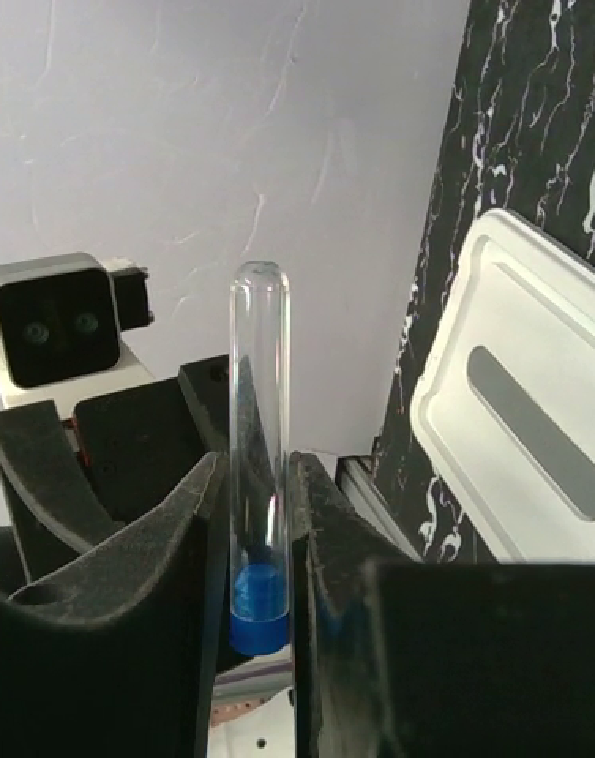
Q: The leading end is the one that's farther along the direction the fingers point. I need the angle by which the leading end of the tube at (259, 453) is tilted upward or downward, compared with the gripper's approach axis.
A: up by 51 degrees
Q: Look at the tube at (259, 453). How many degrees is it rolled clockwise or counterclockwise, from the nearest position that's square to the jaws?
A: CW by 3 degrees
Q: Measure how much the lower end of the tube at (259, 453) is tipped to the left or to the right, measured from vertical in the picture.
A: left by 2 degrees
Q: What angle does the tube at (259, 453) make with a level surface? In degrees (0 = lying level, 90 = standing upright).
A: 1 degree
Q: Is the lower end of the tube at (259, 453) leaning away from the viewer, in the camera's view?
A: yes
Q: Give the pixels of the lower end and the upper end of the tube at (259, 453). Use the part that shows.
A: (252, 654) and (265, 262)
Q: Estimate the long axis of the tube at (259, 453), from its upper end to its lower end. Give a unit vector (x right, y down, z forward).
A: [-0.04, 0.98, 0.17]
